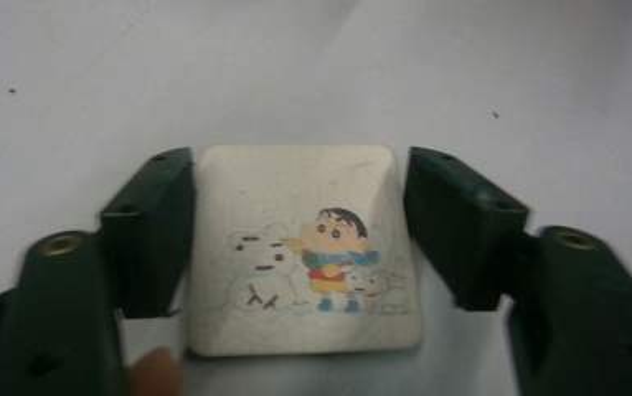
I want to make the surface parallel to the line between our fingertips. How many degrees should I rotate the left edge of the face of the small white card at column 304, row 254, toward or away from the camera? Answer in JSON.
{"turn": "away", "degrees": 2}
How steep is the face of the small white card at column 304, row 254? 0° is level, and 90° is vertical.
1°.
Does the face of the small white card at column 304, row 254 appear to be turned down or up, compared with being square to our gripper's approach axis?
Up.
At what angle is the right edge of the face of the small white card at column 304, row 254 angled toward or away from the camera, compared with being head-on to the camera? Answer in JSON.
{"direction": "away", "degrees": 6}
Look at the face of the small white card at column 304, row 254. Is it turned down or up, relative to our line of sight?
Up.
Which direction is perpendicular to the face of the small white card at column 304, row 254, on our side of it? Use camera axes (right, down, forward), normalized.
x=0.12, y=-0.39, z=-0.91
